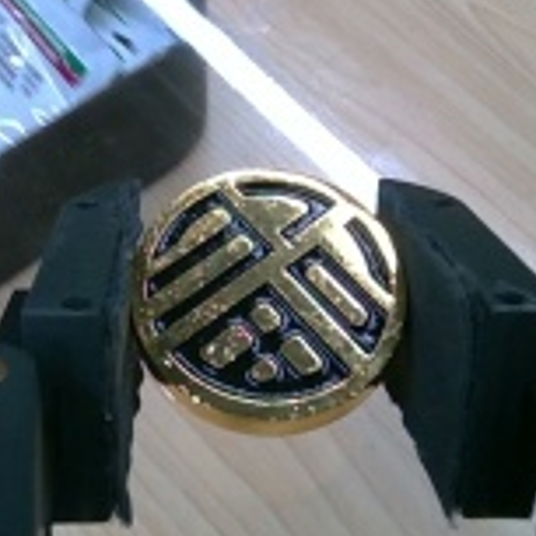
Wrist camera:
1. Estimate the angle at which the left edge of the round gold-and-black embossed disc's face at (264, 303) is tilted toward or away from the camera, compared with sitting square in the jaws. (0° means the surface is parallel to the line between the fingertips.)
3° away from the camera
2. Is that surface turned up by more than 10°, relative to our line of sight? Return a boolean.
true
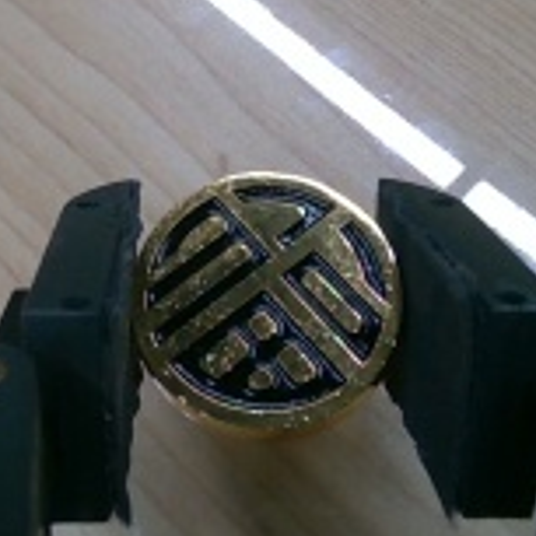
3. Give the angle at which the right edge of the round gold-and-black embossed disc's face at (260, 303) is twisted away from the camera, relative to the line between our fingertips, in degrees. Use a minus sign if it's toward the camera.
-6
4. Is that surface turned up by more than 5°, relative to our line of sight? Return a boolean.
true
